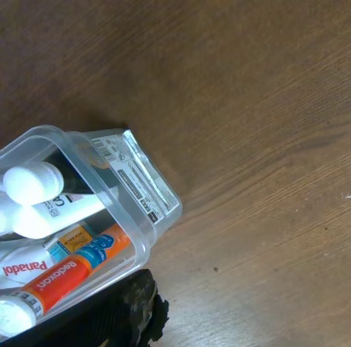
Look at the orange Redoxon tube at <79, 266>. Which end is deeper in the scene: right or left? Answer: right
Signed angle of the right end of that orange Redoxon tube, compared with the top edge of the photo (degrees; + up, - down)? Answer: 36
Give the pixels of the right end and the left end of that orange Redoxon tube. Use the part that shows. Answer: <124, 232> and <23, 306>
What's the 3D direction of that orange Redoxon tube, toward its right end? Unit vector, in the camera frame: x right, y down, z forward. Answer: x=0.46, y=-0.30, z=0.84
